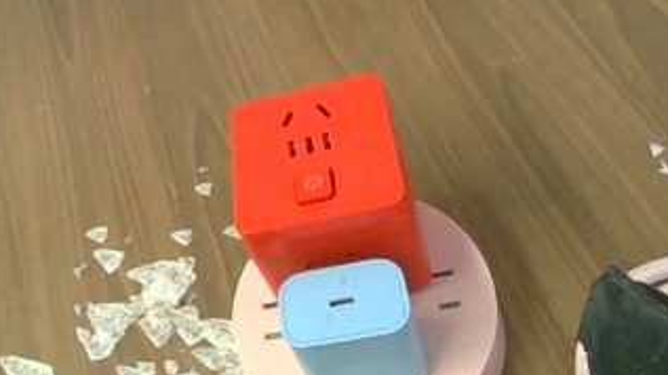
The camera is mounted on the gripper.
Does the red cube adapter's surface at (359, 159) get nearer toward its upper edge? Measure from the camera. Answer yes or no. no
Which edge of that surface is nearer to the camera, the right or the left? the right edge
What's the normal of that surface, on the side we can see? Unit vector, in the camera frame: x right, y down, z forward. x=-0.23, y=-0.53, z=-0.82
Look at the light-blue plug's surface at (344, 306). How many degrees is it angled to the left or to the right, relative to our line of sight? 13 degrees to the left
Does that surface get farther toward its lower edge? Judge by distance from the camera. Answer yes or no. no
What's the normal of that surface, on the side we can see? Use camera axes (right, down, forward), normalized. x=-0.22, y=-0.54, z=-0.81
